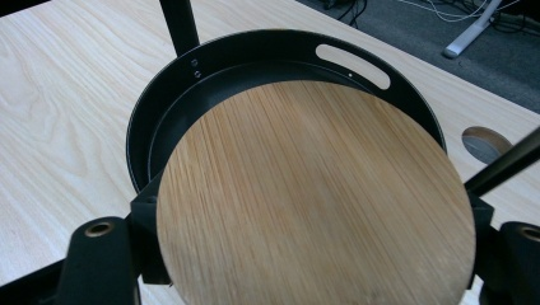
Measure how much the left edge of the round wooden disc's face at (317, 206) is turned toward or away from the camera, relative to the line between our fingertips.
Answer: 0°
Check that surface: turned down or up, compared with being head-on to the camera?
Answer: up
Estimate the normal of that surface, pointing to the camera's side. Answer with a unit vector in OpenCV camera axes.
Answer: x=0.01, y=-0.52, z=-0.86
